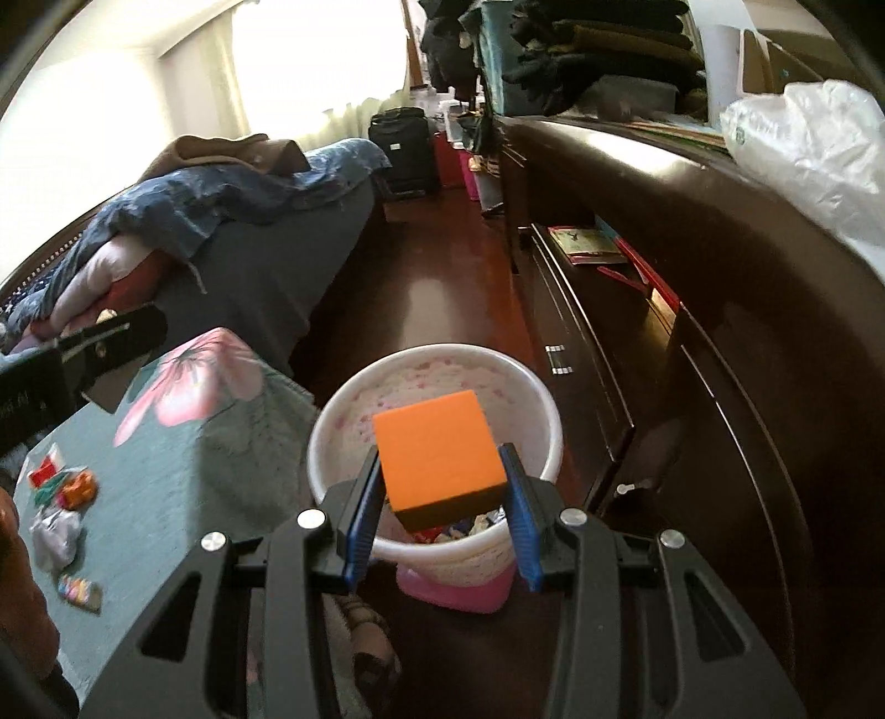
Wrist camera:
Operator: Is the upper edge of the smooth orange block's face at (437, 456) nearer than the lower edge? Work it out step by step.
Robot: Normal (right, down, forward): [-0.07, -0.63, -0.77]
Result: nope
